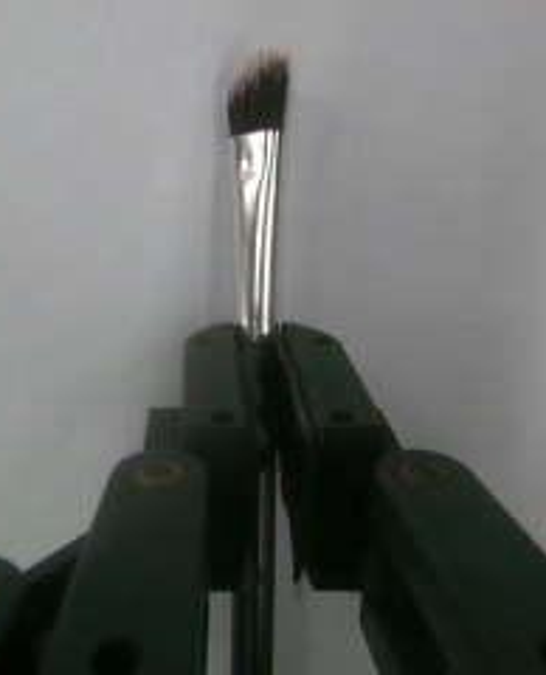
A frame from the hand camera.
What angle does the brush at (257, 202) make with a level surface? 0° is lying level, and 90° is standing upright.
3 deg
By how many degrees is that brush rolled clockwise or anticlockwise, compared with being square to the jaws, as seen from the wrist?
0 deg
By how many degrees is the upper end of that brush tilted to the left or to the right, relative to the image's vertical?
Right by 1 deg
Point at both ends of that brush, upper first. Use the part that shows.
(258, 52) and (255, 338)
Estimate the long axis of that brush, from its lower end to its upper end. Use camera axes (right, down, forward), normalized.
[0.02, -1.00, -0.08]
